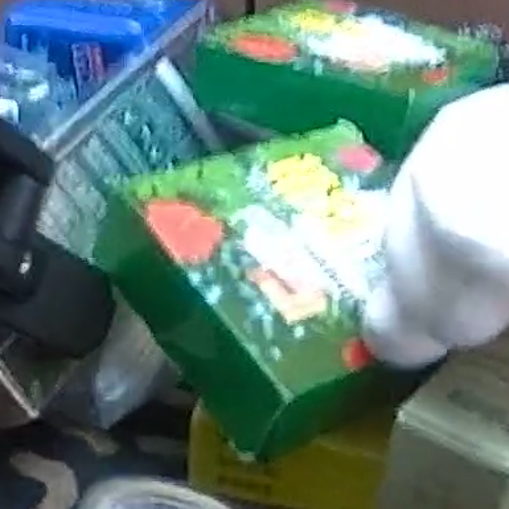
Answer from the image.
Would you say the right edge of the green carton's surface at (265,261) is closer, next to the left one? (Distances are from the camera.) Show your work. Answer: Normal (right, down, forward): (0.19, -0.71, -0.67)
Result: nope
